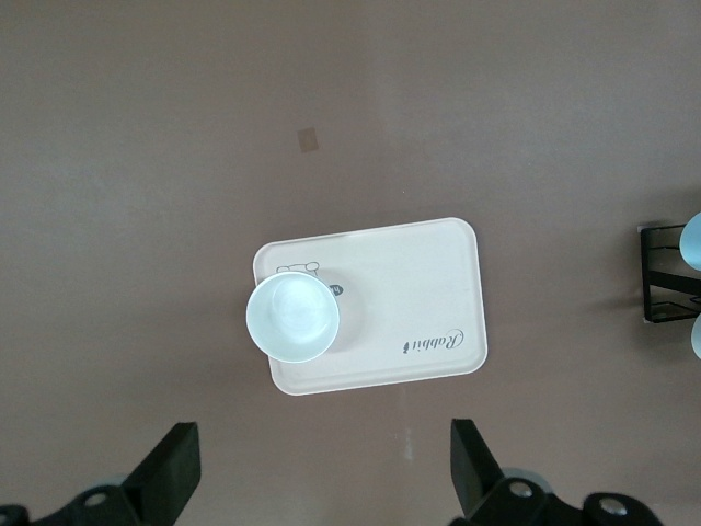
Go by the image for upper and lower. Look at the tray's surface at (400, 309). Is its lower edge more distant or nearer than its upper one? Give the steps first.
Normal (right, down, forward): x=-0.04, y=0.11, z=-0.99
Result: more distant
